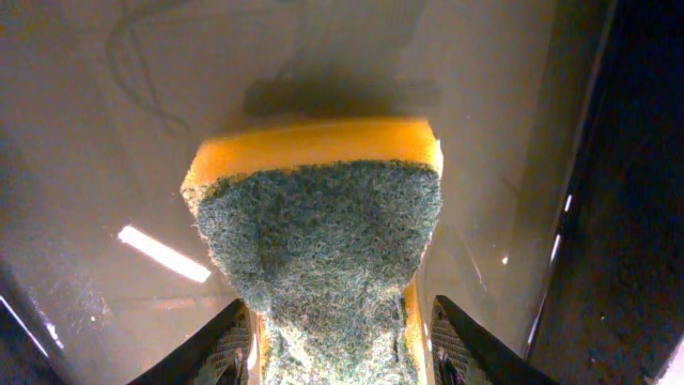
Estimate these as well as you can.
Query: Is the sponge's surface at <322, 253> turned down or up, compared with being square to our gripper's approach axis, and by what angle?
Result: Down by 2°
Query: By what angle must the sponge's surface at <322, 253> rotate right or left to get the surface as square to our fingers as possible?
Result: Turn it left by 2°
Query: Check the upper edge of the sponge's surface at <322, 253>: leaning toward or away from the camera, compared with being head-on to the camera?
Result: Toward
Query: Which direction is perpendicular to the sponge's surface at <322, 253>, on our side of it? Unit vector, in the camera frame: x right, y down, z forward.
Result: (0.03, 0.47, -0.88)
